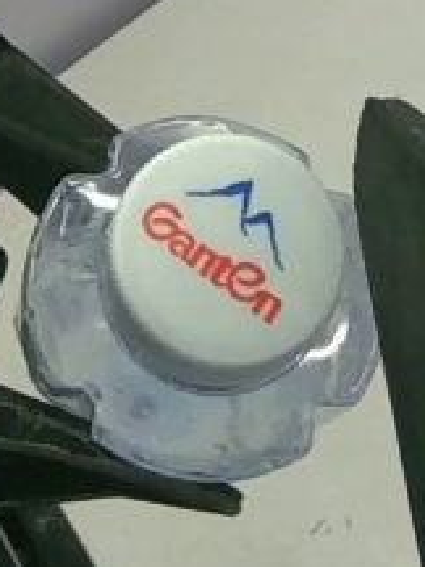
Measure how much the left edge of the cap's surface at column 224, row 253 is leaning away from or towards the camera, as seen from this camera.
5° towards
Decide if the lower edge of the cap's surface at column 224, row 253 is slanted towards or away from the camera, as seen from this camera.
towards
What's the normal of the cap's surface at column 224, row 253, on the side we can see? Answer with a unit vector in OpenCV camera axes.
[0.08, -0.12, -0.99]
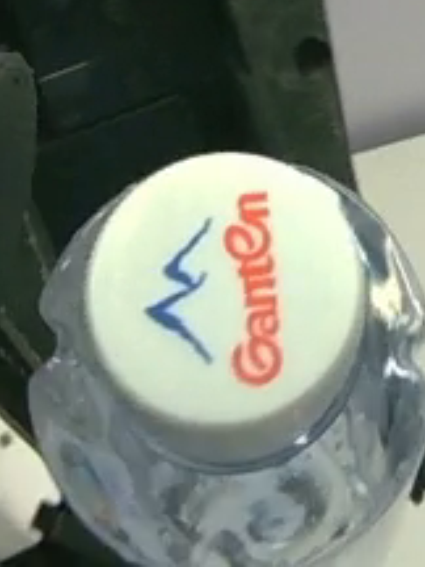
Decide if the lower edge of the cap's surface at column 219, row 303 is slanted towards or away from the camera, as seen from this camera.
towards
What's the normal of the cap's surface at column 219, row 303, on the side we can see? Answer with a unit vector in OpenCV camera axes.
[0.00, -0.24, -0.97]
